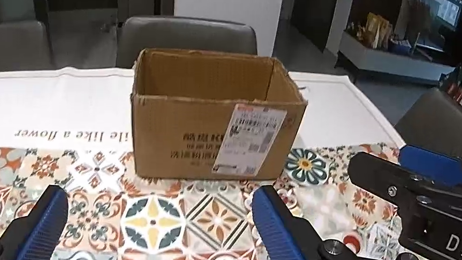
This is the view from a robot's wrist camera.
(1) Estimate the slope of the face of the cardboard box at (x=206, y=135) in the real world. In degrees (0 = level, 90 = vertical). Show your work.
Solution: Normal (right, down, forward): x=0.15, y=0.64, z=-0.75
Up: x=0.17, y=-0.76, z=-0.62
Result: 90 degrees.
